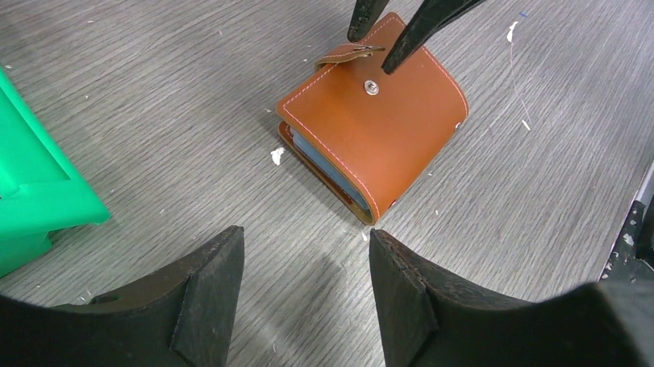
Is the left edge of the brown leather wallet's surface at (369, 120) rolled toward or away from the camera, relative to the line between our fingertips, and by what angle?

Toward by 19 degrees

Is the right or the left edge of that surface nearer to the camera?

Left

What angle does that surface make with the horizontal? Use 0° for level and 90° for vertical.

3 degrees

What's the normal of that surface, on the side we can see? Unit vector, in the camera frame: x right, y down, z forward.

x=0.36, y=-0.32, z=-0.88

